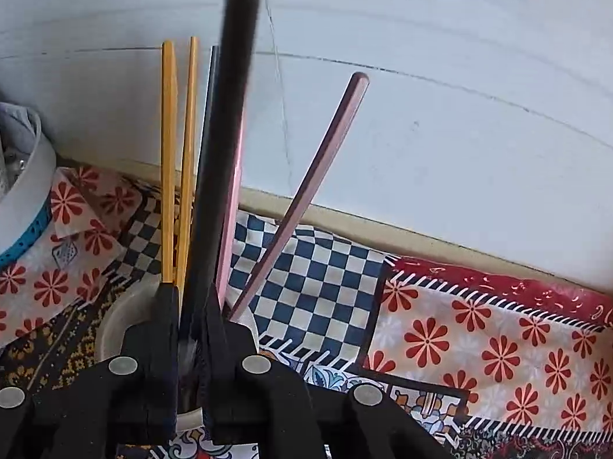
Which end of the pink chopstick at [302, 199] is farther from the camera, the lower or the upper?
lower

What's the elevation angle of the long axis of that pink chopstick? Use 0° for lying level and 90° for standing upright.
49°

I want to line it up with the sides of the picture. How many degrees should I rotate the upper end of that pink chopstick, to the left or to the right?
turn it 28° left

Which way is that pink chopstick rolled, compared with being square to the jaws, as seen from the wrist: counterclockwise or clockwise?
CW

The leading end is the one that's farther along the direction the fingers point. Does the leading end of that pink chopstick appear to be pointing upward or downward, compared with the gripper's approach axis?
down

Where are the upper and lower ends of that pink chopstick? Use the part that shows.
[364, 73] and [231, 320]

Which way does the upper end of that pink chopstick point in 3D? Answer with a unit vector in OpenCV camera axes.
x=0.47, y=-0.79, z=-0.40

